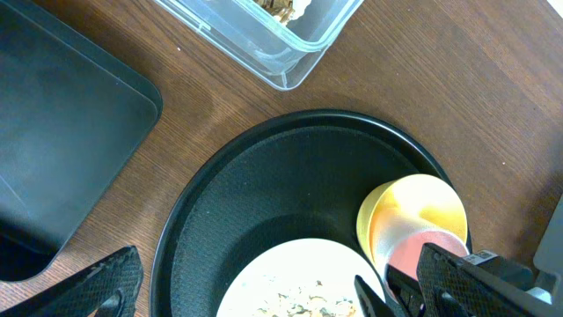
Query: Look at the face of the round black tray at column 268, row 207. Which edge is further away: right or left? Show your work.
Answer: Normal (right, down, forward): (0.26, -0.03, -0.97)
Result: The right edge
